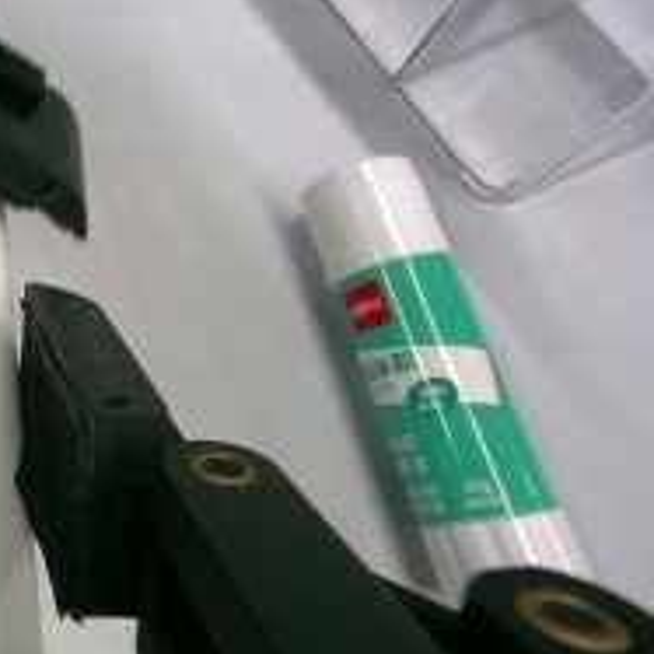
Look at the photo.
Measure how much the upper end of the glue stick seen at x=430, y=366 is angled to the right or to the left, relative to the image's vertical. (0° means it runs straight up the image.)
21° to the left
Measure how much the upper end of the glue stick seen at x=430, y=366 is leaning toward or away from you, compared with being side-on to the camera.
8° away from me
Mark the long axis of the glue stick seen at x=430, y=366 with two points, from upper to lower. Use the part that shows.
x=353, y=166 and x=518, y=595
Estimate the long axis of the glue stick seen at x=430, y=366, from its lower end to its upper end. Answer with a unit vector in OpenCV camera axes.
[-0.28, -0.94, 0.19]
